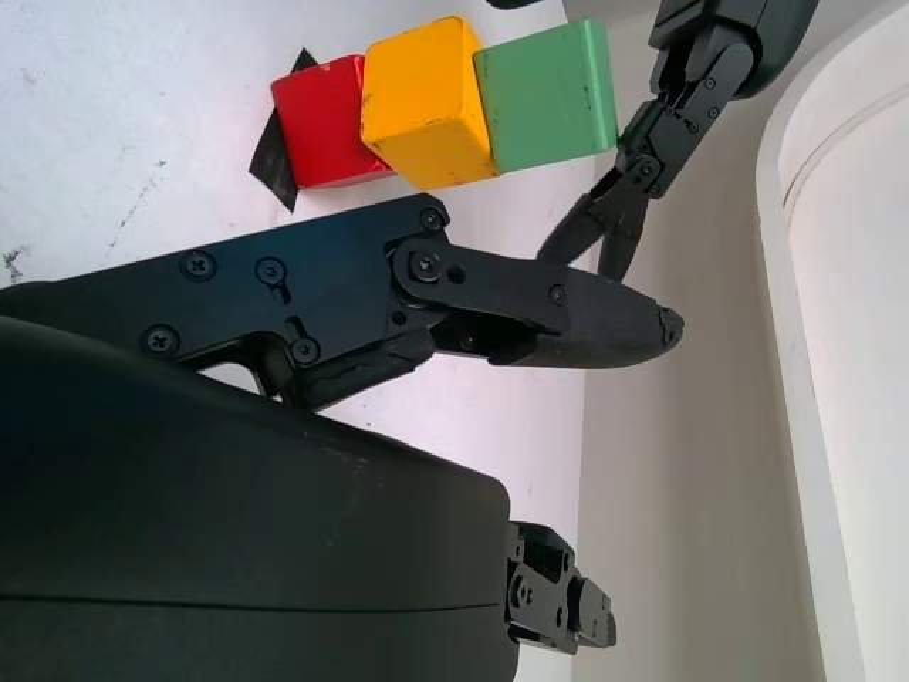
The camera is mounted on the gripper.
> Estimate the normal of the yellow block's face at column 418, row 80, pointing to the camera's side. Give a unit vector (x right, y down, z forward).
[-0.40, -0.17, -0.90]
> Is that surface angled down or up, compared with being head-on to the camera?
Up.
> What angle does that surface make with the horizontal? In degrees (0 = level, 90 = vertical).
88 degrees.
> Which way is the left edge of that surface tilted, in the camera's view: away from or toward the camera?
Away from the camera.
